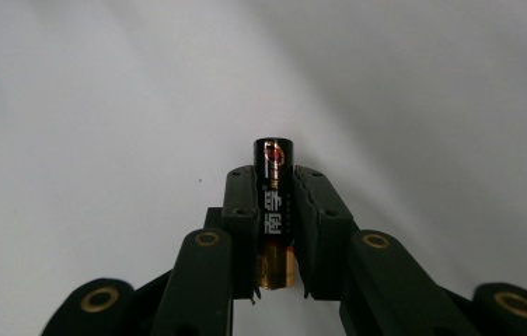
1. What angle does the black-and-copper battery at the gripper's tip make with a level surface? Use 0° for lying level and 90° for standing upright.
7 degrees
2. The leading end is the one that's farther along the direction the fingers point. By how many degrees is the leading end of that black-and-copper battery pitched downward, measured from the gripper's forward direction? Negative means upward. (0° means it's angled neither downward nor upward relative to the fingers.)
-68
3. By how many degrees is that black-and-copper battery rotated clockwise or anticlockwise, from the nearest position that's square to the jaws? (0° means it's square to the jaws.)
1 degree anticlockwise
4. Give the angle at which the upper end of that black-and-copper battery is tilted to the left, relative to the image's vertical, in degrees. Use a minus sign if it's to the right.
1
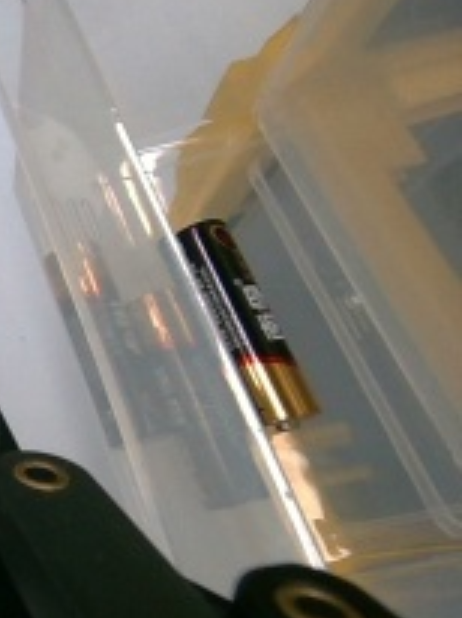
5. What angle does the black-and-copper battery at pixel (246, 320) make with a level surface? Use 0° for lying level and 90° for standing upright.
2 degrees
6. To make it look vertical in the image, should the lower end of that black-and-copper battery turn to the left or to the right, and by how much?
turn it 27 degrees left
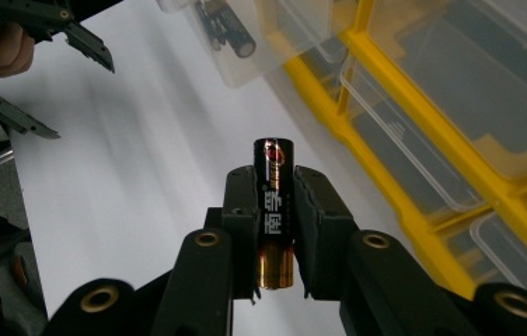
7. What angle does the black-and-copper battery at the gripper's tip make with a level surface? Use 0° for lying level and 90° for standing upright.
8 degrees
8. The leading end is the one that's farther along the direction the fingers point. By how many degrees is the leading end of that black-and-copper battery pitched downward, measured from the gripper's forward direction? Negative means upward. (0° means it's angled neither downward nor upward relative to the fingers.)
-60
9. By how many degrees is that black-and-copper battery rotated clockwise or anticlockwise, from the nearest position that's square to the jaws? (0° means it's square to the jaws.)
0 degrees
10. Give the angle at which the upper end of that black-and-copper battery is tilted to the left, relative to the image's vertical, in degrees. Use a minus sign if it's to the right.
1
